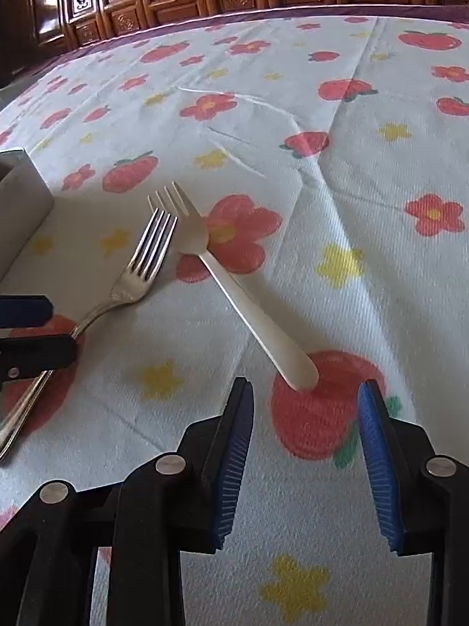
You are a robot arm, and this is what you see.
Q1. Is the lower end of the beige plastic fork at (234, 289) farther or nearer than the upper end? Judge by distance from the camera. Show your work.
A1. Ends: lower (310, 390); upper (161, 187)
Axis, upper to lower (right, down, forward): [0.47, 0.67, -0.57]
Result: Nearer

